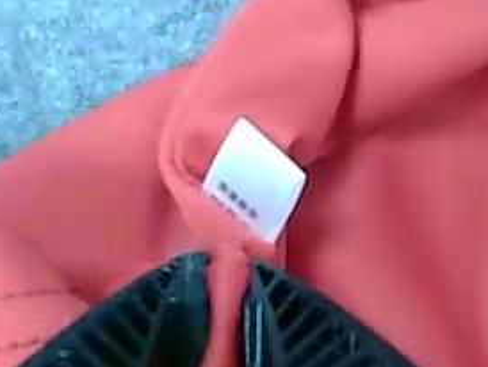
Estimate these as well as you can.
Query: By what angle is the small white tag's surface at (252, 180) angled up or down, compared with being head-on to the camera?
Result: 9° down
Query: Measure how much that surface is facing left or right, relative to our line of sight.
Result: 3° right
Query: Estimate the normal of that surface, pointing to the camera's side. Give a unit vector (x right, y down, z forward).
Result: [0.04, 0.16, -0.99]
